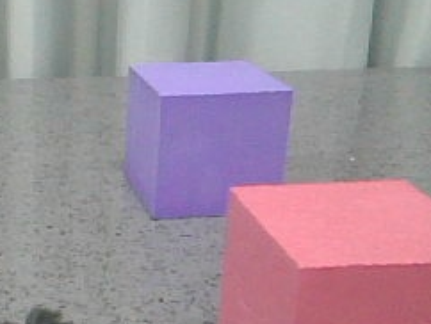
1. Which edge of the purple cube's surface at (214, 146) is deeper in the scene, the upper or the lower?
the lower edge
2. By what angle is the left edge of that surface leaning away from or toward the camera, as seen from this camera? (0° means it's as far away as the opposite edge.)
18 degrees toward the camera
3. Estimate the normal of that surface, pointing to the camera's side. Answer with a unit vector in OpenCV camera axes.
[0.30, 0.35, -0.89]
